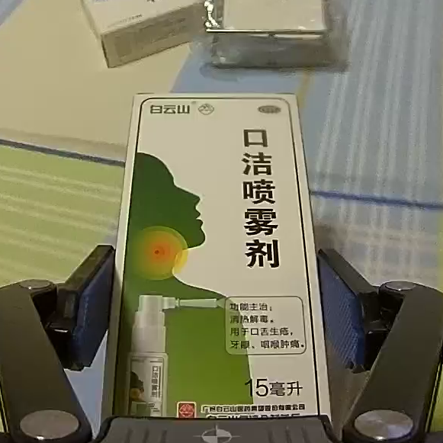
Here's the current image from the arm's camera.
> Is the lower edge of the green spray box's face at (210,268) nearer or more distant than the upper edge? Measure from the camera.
Nearer.
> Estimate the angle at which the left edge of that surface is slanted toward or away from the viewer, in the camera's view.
Away by 2 degrees.
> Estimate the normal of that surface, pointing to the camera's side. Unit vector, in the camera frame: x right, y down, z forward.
(-0.02, -0.54, -0.84)
